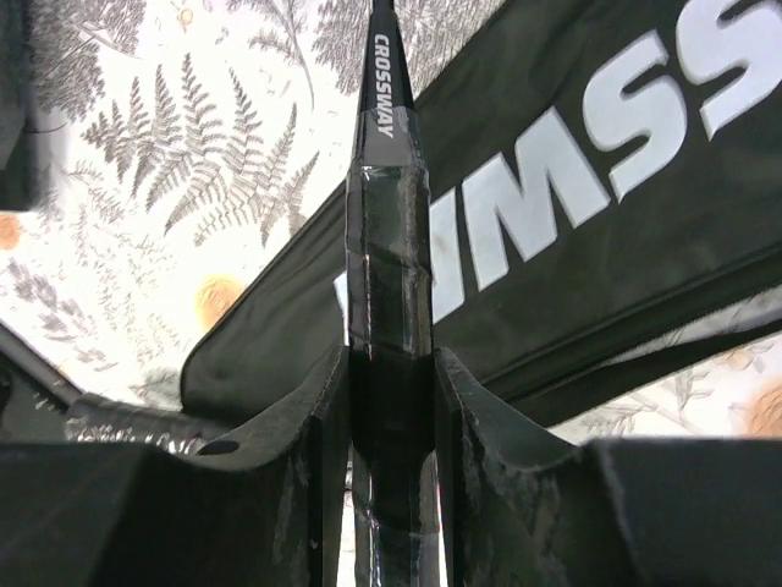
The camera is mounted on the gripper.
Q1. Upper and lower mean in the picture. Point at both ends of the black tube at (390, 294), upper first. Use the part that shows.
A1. (381, 0) and (398, 586)

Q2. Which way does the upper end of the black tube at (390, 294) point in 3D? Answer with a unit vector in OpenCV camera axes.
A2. [-0.03, -1.00, 0.05]

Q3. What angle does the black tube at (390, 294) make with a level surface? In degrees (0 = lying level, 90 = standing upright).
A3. 10°

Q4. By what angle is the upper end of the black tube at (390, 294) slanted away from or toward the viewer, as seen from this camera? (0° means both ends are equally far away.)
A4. 4° away from the viewer

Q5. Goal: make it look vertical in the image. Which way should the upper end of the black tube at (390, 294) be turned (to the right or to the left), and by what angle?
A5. turn it 2° to the right

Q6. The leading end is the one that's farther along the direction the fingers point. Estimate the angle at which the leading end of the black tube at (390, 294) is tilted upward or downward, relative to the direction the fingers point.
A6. 38° upward

